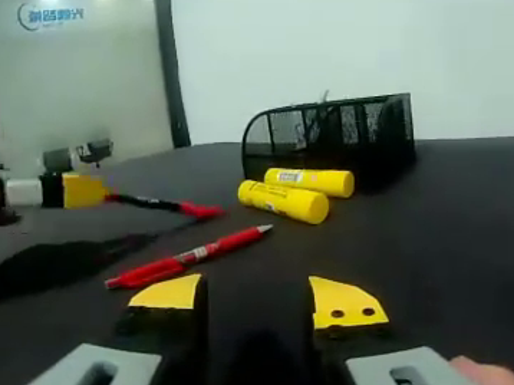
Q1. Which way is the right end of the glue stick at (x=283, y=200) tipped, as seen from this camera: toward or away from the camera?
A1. toward

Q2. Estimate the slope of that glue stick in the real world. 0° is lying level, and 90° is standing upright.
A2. 1 deg

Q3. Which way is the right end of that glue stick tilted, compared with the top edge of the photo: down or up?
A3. down

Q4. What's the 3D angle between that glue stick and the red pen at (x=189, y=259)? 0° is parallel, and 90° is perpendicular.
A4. 85 deg

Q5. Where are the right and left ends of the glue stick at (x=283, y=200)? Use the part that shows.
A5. (x=328, y=211) and (x=238, y=189)

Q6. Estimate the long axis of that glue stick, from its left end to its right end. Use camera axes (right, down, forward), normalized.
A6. (0.63, 0.16, -0.76)

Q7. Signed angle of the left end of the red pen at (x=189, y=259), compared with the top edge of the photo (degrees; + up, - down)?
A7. -21

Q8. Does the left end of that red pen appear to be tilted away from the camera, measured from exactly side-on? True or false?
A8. false

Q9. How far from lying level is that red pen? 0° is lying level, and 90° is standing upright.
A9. 0 deg

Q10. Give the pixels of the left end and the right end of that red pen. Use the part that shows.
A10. (x=106, y=287) and (x=271, y=225)

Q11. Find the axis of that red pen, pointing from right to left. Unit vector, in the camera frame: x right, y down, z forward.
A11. (-0.81, 0.29, -0.50)

